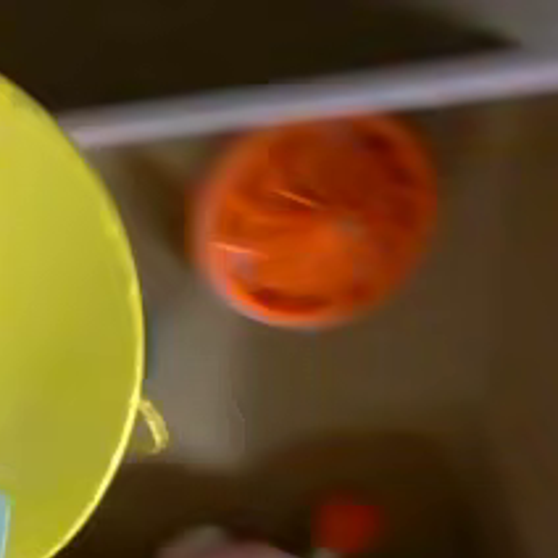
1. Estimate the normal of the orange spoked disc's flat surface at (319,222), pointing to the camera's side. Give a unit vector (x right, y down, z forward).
(0.37, 0.14, -0.92)
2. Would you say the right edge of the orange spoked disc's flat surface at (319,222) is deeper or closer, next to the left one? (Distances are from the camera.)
Deeper
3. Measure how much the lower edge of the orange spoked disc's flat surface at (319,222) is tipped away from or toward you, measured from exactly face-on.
5 degrees away from me
